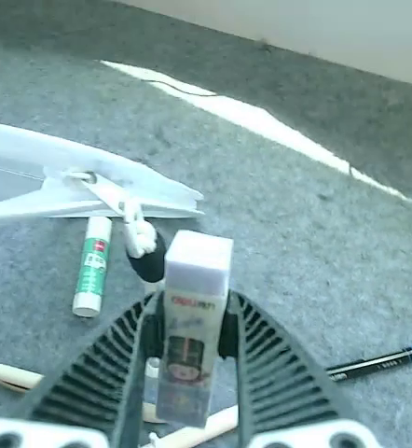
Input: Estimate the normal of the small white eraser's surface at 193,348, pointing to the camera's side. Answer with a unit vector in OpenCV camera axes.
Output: (-0.15, 0.41, -0.90)
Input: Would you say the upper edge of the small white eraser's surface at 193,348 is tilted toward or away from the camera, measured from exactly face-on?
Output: Toward the camera.
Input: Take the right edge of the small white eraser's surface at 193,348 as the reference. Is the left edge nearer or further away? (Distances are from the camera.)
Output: Further away.
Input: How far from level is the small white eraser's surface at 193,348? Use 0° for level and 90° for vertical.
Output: 57 degrees.
